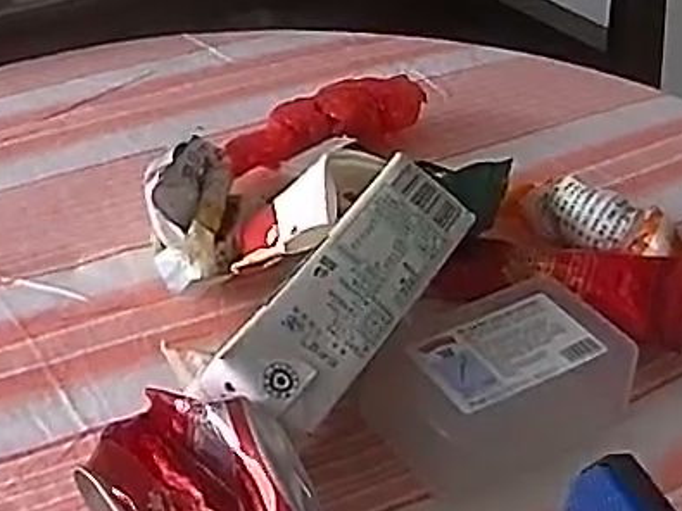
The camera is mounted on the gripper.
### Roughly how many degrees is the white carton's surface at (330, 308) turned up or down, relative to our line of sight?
Up by 27°.

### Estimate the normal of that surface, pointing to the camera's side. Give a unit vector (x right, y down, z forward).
[0.40, -0.46, -0.80]

